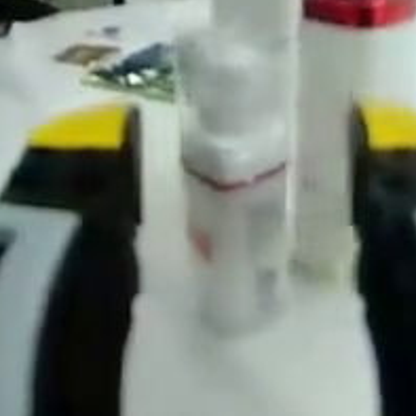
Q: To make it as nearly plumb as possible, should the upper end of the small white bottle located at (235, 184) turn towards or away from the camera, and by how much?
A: Turn it towards the camera by 8°.
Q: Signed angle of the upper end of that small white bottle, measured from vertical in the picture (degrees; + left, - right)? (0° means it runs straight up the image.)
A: 4
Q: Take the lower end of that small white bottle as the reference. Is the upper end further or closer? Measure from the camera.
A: Closer.
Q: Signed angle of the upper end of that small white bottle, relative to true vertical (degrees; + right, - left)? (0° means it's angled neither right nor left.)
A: -1
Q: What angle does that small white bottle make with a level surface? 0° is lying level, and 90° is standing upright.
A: 82°.
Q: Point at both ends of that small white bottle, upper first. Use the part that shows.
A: (226, 31) and (246, 332)
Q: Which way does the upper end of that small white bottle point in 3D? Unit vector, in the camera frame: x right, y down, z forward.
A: (-0.07, -0.85, -0.52)
